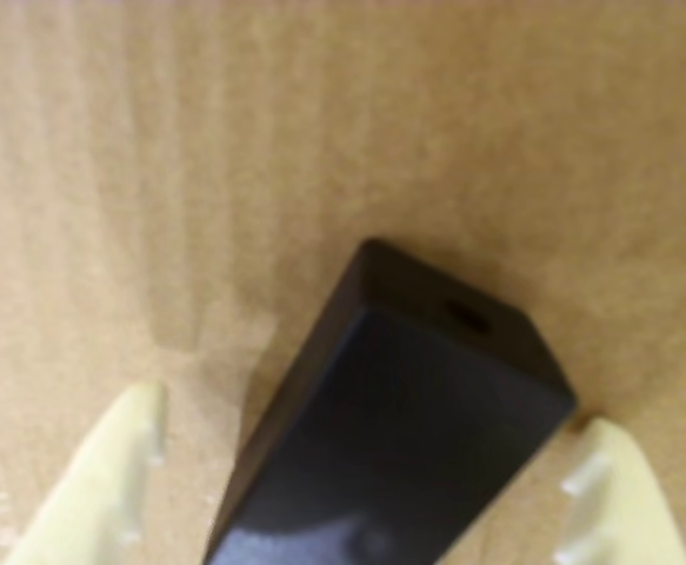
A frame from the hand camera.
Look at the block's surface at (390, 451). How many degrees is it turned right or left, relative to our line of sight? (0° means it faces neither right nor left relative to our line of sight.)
4° left

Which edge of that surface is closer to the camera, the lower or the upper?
the upper edge

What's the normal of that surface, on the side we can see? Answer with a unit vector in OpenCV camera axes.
[-0.09, 0.46, -0.88]

